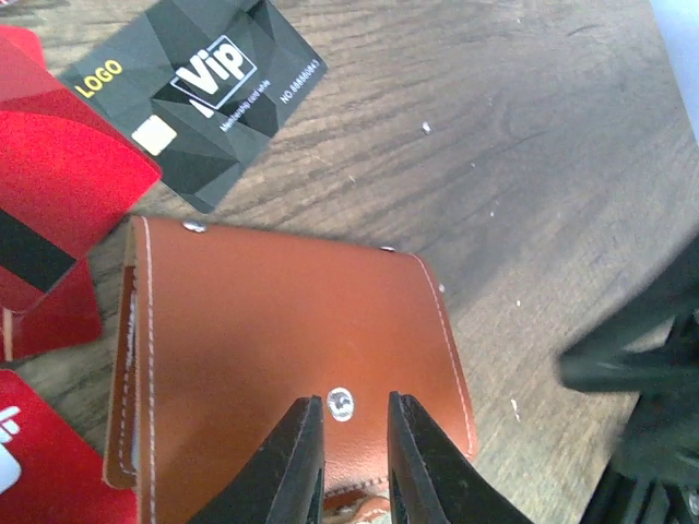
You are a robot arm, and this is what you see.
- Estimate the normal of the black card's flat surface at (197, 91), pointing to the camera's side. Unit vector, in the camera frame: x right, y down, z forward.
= x=0.58, y=-0.17, z=-0.80
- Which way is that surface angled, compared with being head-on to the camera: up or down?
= Up
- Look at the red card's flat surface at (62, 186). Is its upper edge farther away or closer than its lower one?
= Farther away
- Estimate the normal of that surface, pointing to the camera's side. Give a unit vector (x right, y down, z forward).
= x=0.57, y=-0.16, z=-0.81
